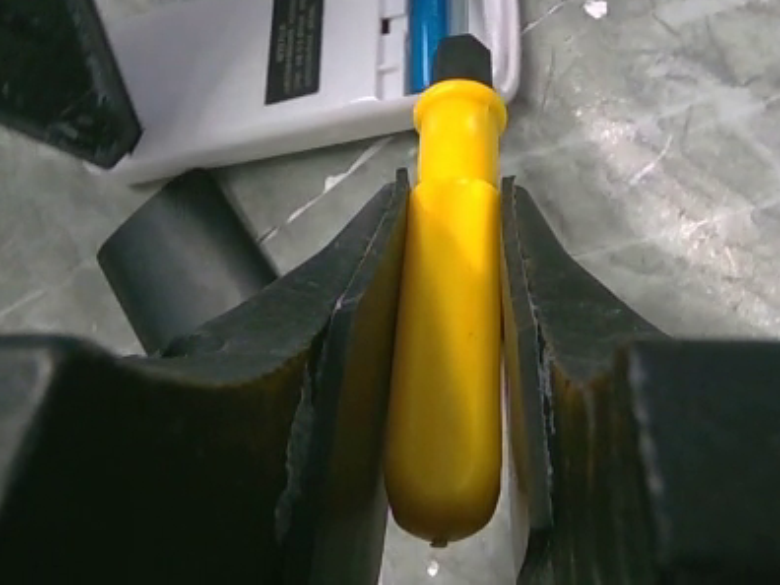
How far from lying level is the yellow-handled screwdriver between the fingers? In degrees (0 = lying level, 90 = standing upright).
9 deg
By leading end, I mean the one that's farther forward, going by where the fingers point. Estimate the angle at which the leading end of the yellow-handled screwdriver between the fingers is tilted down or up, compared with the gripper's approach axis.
Up by 4 deg
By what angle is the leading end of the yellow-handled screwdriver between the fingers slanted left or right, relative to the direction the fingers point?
0 deg
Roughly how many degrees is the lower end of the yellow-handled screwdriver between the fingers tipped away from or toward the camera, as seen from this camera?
Toward by 24 deg
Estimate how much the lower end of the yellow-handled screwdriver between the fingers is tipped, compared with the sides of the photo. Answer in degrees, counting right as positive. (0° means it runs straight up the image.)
-2
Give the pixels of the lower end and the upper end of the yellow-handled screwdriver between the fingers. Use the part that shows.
x=442, y=542 and x=458, y=77
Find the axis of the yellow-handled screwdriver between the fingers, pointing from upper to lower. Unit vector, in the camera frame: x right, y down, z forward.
x=-0.07, y=0.92, z=-0.38
